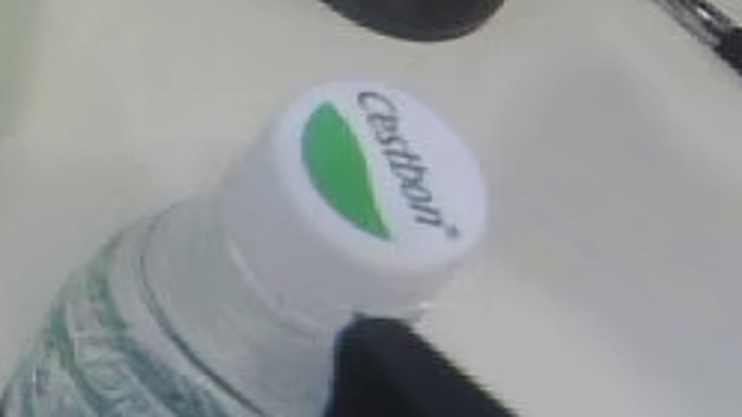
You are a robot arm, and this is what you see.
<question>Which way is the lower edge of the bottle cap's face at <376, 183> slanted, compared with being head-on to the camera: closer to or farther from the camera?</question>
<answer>closer</answer>
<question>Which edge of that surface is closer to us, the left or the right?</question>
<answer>left</answer>
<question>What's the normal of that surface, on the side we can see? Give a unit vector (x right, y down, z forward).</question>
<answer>x=0.41, y=-0.51, z=-0.76</answer>
